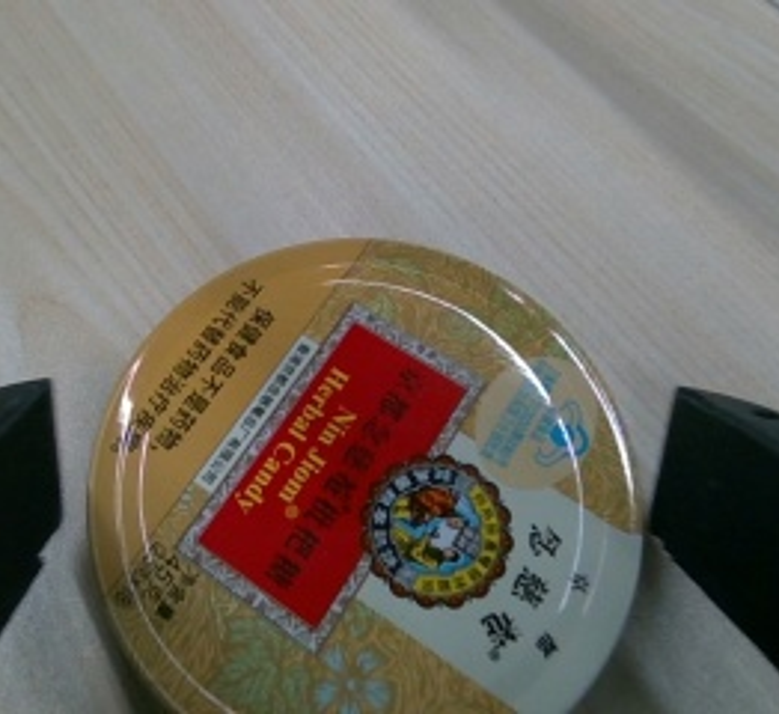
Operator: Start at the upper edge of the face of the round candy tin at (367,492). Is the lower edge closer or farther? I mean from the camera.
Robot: closer
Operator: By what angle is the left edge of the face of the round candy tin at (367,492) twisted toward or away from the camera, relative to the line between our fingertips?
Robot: 4 degrees away
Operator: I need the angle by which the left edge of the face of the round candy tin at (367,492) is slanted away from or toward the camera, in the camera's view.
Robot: 3 degrees toward
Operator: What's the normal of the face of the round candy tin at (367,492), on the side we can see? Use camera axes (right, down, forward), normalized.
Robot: [0.09, -0.37, -0.93]
